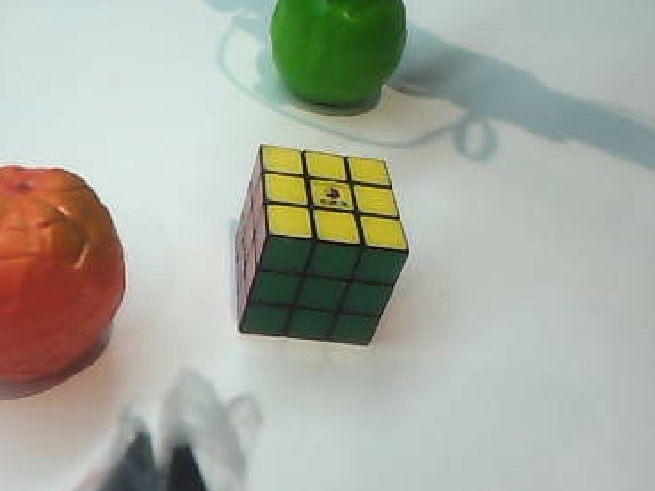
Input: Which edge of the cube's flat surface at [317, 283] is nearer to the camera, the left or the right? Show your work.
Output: Normal (right, down, forward): [0.13, 0.69, -0.72]
Result: left
